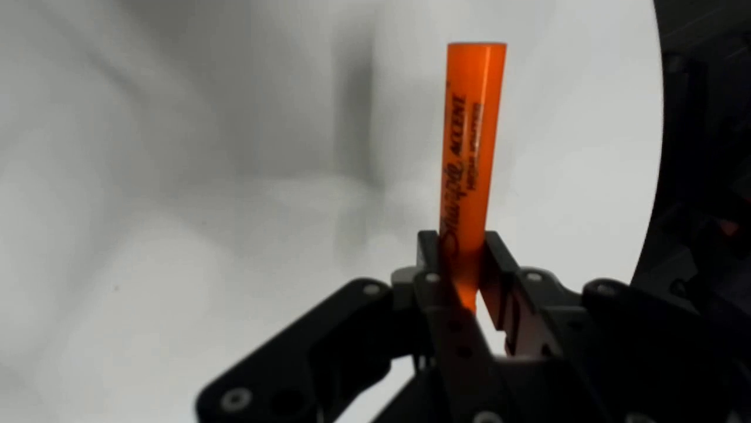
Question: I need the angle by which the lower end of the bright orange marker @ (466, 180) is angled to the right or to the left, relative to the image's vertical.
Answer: Left by 5 degrees

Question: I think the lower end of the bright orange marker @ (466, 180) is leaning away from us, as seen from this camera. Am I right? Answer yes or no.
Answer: Yes

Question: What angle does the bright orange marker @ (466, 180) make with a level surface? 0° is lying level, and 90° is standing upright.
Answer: 3 degrees

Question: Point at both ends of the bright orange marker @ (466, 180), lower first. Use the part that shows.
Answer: (455, 309) and (478, 43)

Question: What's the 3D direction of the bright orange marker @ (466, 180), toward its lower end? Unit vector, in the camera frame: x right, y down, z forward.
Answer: (0.00, 0.92, 0.40)

